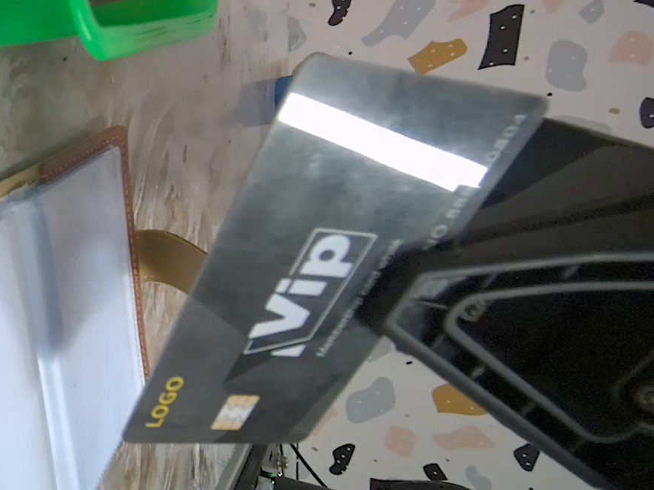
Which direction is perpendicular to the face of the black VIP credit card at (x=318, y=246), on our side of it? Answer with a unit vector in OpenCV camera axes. [0.59, 0.51, -0.62]
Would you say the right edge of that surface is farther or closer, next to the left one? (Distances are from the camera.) farther
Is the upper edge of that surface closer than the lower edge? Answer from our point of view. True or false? true
